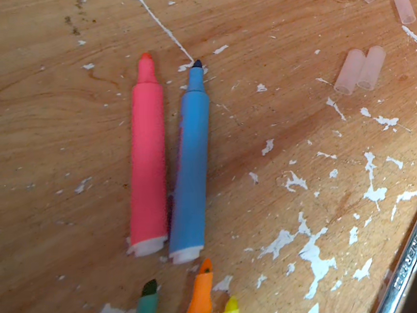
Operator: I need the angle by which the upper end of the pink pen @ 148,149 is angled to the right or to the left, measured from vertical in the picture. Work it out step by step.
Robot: Ends: upper 147,52; lower 148,254
Result: 0 deg
